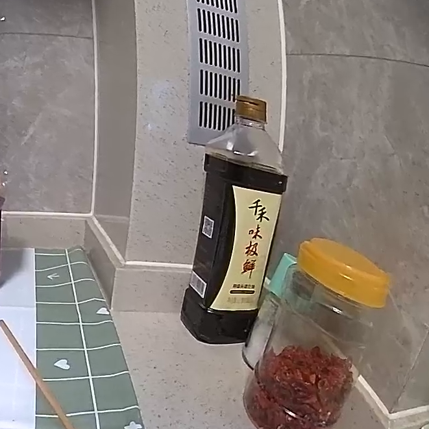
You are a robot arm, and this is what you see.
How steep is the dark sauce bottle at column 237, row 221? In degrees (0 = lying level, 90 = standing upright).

86 deg

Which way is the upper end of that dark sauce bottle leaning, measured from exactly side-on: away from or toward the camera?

toward

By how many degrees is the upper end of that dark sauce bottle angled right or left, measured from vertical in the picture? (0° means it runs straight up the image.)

9 deg right

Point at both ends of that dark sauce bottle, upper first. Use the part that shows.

column 247, row 96 and column 209, row 344

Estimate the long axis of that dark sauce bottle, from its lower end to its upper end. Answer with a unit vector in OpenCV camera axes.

[0.18, -0.97, -0.14]

